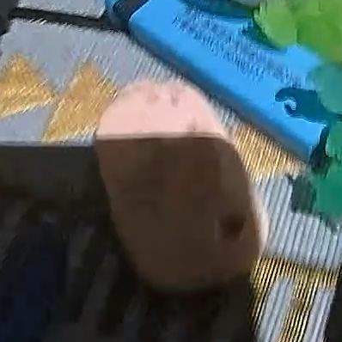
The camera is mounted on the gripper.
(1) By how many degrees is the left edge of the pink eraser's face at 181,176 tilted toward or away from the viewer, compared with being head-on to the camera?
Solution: Away by 12 degrees
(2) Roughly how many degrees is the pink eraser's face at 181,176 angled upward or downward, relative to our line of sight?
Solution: Up by 22 degrees
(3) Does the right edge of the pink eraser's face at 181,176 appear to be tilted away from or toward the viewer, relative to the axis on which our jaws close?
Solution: Toward
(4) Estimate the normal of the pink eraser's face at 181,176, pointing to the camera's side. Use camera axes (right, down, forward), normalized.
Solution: x=-0.21, y=-0.37, z=-0.90
